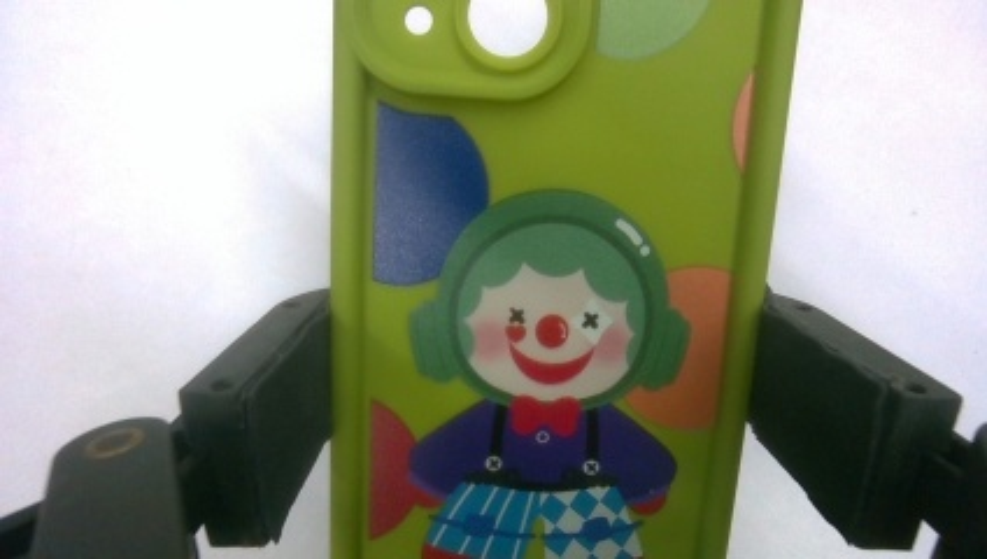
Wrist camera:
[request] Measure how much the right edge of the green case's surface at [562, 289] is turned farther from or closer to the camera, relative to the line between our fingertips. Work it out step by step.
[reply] Normal (right, down, forward): (0.01, 0.16, -0.99)
Line between the fingertips: (1.00, 0.01, 0.01)
Result: 0°
